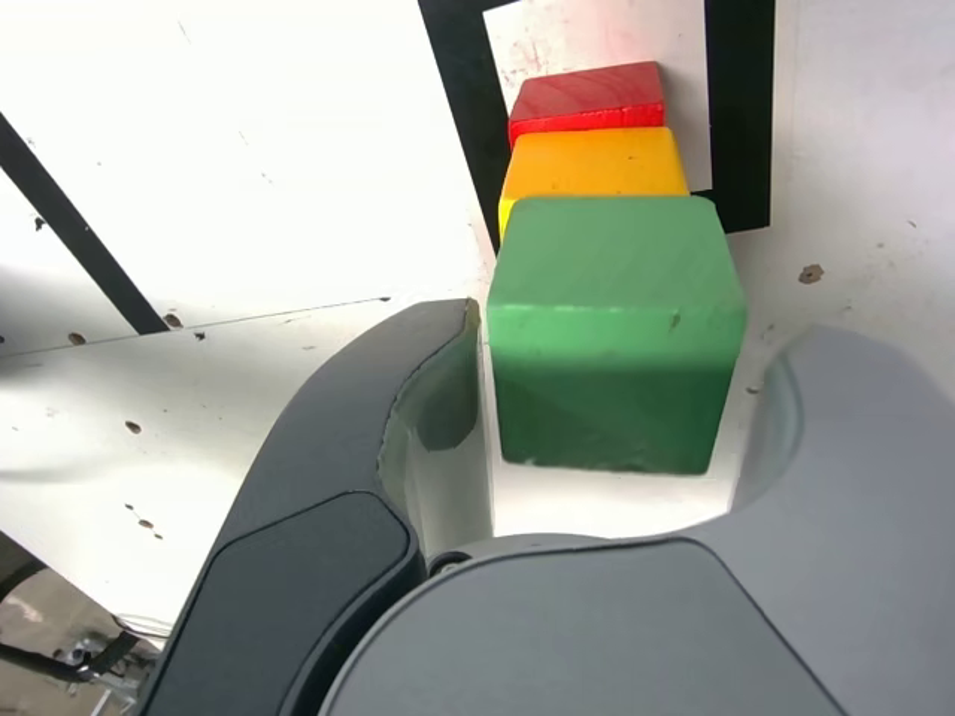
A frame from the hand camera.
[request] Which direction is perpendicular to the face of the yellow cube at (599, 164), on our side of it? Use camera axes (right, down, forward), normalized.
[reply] [-0.14, -0.73, -0.67]
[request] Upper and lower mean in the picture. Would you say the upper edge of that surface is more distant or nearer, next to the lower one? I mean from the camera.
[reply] More distant.
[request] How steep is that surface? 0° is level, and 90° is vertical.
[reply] 87°.
